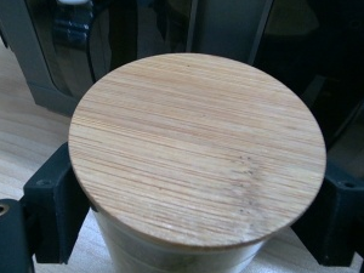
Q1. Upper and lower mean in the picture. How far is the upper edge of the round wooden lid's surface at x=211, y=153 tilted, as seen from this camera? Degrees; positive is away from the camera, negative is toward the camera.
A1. 32

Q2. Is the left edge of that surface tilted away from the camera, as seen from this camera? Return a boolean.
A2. False

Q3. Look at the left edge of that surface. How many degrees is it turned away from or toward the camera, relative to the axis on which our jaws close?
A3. 0°

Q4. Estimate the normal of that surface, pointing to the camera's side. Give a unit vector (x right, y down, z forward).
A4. [0.08, -0.58, -0.81]

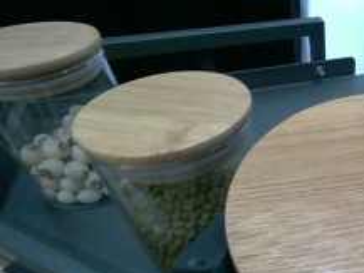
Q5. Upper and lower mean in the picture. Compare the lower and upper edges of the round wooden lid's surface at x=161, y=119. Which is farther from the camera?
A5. The upper edge

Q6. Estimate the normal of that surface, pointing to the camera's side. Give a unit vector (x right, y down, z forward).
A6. [-0.26, -0.82, -0.50]

